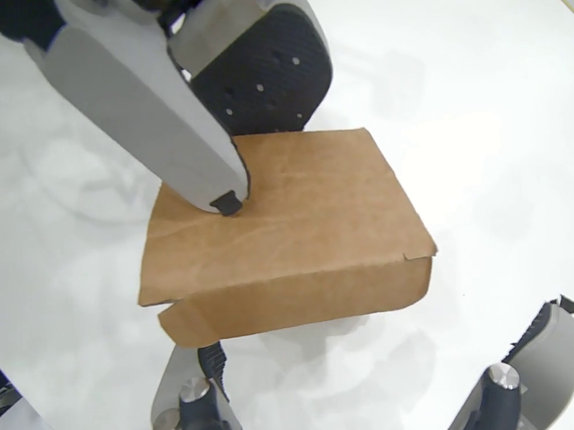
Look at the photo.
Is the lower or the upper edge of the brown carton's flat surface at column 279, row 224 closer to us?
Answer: the lower edge
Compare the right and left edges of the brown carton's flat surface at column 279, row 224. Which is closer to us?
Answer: the right edge
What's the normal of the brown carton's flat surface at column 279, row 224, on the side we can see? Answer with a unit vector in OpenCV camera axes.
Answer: (-0.17, -0.72, -0.67)
